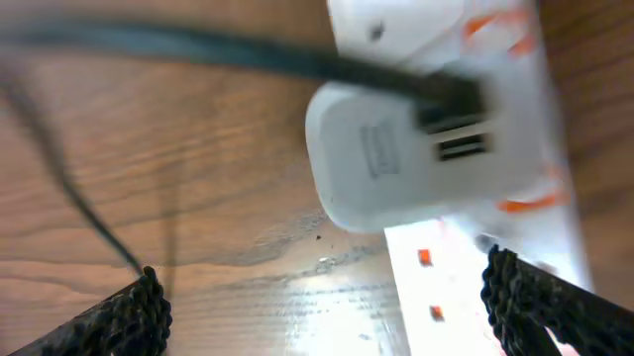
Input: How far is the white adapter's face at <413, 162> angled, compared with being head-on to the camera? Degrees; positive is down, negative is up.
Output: 4
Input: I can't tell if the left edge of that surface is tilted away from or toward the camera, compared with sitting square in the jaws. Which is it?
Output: away
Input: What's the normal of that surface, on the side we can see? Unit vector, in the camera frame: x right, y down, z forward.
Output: [-0.30, 0.11, -0.95]
